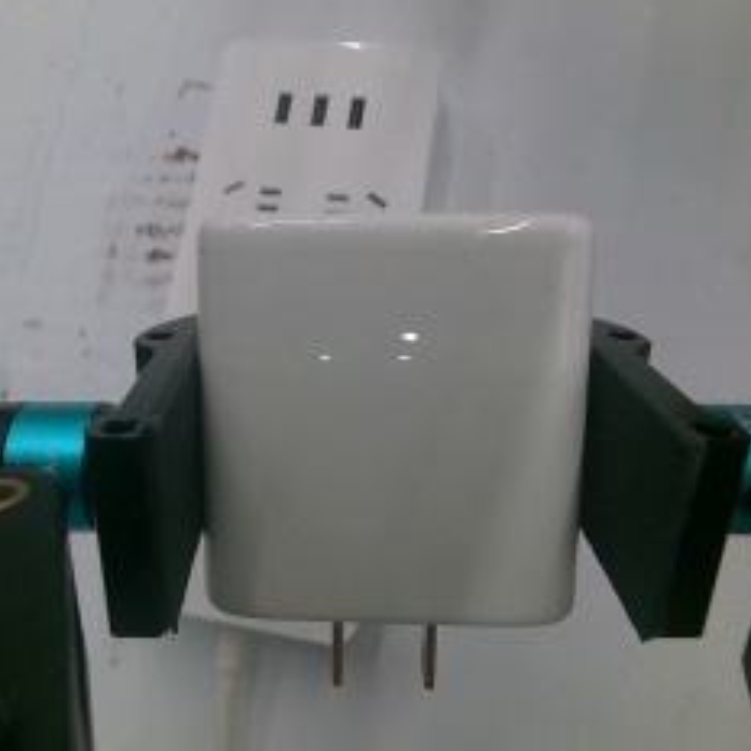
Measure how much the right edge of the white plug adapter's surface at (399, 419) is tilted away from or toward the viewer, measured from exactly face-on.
3° away.
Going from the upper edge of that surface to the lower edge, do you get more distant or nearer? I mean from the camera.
More distant.
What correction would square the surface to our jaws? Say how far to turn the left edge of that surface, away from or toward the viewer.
Turn it 3° toward the viewer.
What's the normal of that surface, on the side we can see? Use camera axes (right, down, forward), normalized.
x=0.02, y=0.15, z=-0.99
